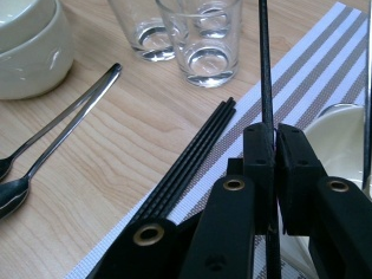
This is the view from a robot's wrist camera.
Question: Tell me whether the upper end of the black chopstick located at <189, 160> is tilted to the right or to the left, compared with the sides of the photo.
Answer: Right

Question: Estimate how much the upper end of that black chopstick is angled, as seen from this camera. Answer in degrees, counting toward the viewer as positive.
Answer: -20

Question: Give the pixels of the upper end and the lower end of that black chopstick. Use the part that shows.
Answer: <233, 100> and <139, 228>

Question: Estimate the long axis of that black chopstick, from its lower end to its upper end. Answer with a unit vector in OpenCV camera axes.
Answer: [0.56, -0.74, 0.36]

